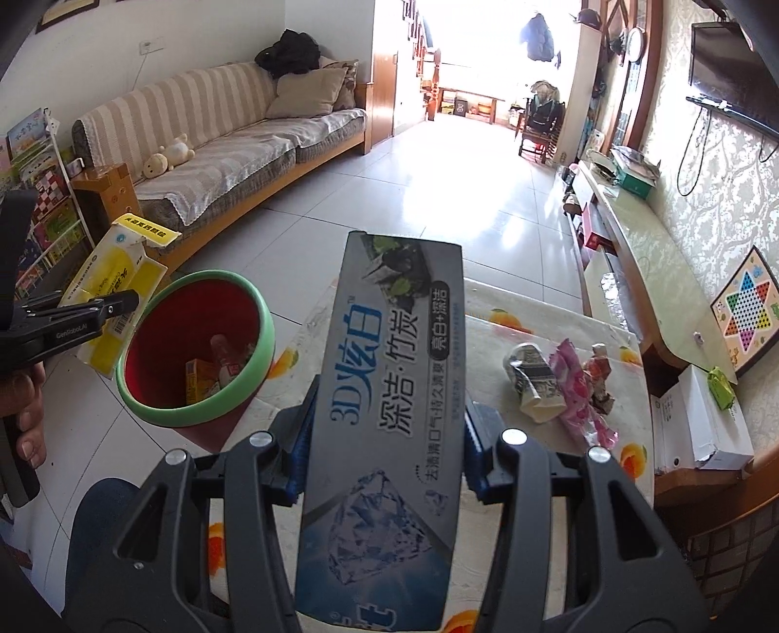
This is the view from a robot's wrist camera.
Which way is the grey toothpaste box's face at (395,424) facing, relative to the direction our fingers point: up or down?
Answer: up
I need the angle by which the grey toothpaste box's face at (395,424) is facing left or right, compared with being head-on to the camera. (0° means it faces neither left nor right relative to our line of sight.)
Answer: 3° right
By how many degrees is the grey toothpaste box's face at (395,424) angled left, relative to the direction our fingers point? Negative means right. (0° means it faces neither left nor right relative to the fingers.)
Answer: -1
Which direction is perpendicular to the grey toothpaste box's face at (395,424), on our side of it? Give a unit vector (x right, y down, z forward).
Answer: [0.03, -0.45, -0.89]
